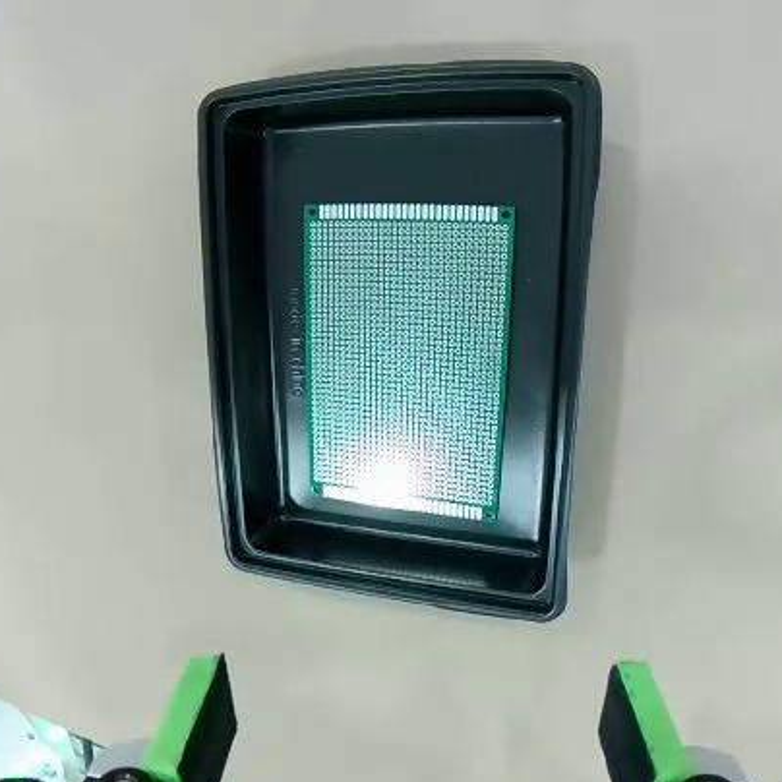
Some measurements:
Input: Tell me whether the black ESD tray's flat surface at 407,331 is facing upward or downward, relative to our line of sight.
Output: Down
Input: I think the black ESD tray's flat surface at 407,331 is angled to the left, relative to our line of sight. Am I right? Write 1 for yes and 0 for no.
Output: 1
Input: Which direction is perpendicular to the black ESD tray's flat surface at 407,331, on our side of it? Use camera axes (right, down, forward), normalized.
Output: x=-0.32, y=0.23, z=-0.92
